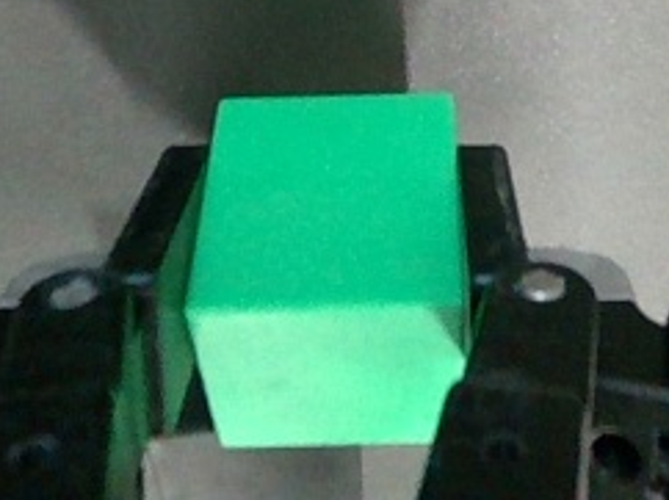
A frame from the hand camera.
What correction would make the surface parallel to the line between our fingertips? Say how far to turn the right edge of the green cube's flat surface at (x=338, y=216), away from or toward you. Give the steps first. Normal (right, down, forward): (-0.06, -0.55, -0.84)
Line between the fingertips: (1.00, -0.01, -0.07)
Result: 0°
